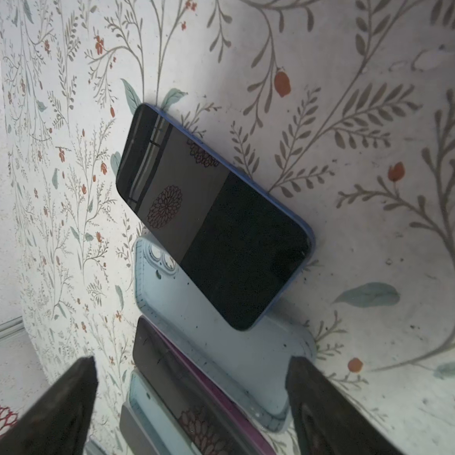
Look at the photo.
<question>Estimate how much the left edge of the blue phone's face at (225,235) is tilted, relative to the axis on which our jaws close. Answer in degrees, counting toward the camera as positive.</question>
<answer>-44</answer>
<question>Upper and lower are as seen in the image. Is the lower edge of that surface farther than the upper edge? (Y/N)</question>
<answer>Y</answer>
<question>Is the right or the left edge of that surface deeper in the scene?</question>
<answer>Left</answer>
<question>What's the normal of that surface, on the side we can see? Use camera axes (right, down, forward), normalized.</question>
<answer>x=-0.58, y=0.14, z=-0.80</answer>
